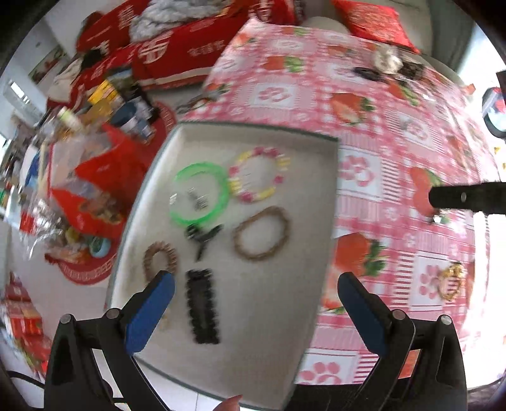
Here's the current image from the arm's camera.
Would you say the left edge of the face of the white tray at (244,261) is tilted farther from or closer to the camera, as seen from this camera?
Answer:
farther
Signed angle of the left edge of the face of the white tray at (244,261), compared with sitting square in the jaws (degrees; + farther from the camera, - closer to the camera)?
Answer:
7
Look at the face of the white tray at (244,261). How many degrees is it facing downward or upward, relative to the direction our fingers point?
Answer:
up by 33 degrees
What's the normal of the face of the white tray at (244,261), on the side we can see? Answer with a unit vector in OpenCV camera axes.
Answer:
[-0.12, -0.36, -0.93]
